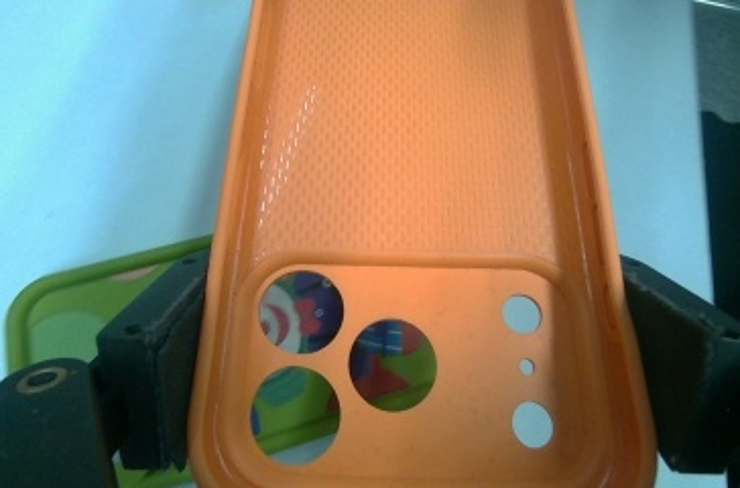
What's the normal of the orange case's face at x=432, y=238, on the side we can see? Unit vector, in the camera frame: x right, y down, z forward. [0.01, -0.38, -0.93]
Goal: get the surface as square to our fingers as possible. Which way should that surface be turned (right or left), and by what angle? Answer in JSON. {"turn": "none", "degrees": 0}
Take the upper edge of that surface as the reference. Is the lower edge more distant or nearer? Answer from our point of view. nearer
